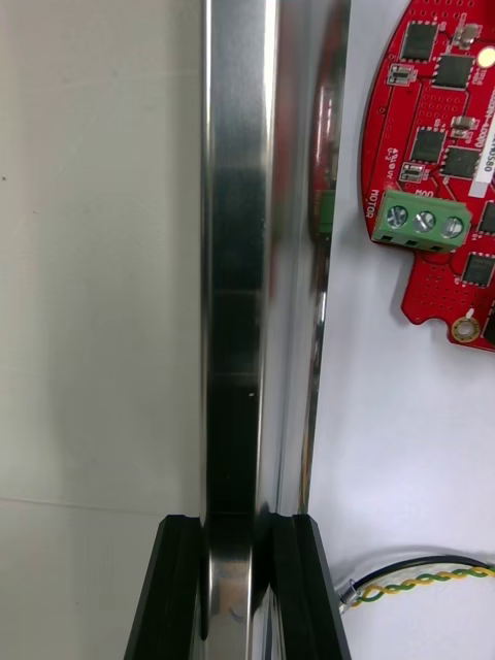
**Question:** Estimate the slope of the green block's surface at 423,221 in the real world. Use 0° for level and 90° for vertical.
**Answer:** 15°.

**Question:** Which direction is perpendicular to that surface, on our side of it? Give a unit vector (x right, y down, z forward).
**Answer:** (-0.01, 0.04, -1.00)

